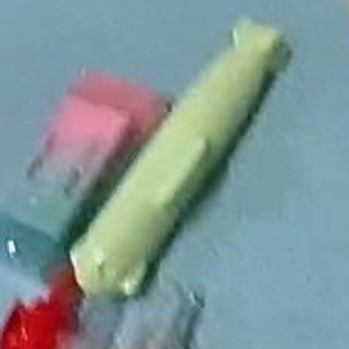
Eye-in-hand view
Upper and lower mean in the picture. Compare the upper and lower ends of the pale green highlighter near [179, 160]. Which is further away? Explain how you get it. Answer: Ends: lower [87, 297]; upper [276, 26]
Axis, upper to lower (right, down, forward): [-0.55, 0.79, -0.27]
Result: The upper end.
